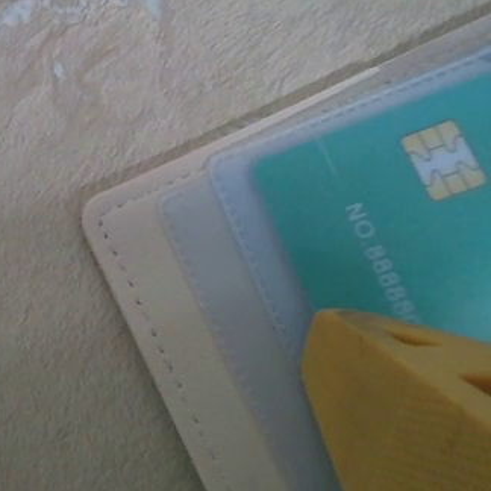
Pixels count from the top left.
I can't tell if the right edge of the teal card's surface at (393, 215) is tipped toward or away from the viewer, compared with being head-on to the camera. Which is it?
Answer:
away from the viewer
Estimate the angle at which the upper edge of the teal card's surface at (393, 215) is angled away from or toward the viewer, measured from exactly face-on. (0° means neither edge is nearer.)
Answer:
1 degree toward the viewer
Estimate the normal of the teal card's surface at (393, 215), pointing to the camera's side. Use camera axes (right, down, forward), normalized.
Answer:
[0.15, 0.08, -0.98]
